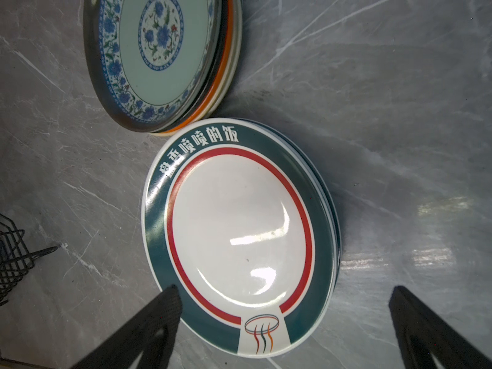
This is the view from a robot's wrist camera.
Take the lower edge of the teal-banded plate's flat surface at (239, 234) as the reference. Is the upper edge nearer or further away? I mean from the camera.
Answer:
nearer
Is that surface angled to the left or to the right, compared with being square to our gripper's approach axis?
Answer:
to the left
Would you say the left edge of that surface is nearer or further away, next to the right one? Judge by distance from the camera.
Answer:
further away
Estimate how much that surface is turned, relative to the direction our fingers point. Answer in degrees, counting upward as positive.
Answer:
19
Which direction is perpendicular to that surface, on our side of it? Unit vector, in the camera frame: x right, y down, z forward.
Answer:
x=-0.52, y=0.16, z=-0.84
